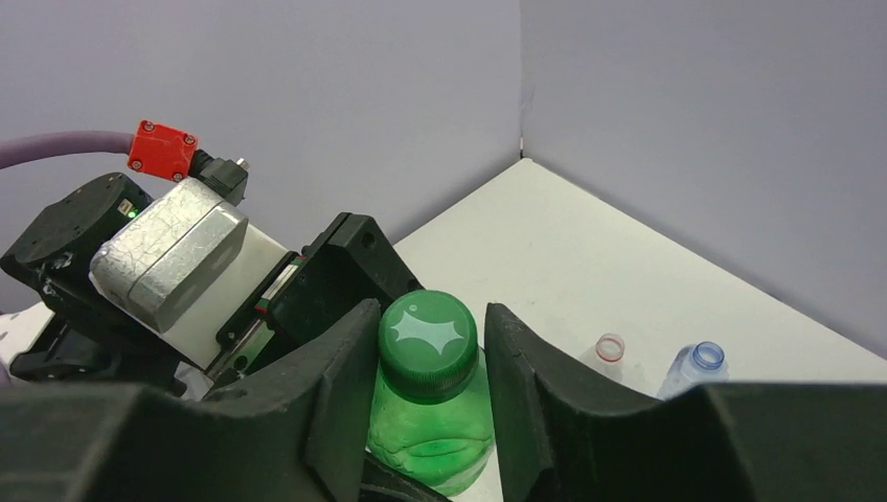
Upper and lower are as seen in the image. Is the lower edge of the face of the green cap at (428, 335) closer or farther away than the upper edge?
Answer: Closer.
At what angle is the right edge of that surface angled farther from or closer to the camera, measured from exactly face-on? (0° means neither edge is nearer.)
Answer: 2° closer to the camera.
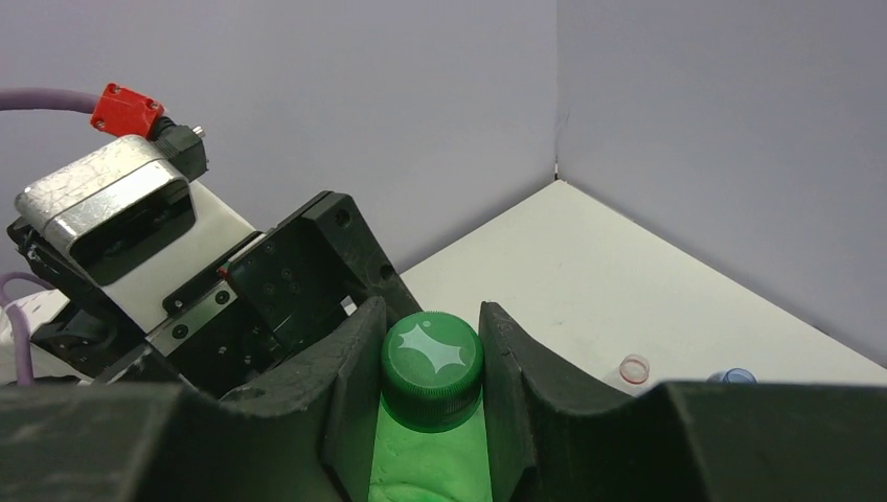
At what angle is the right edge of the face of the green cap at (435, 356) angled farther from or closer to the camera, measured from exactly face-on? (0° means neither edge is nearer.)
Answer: 2° farther from the camera.
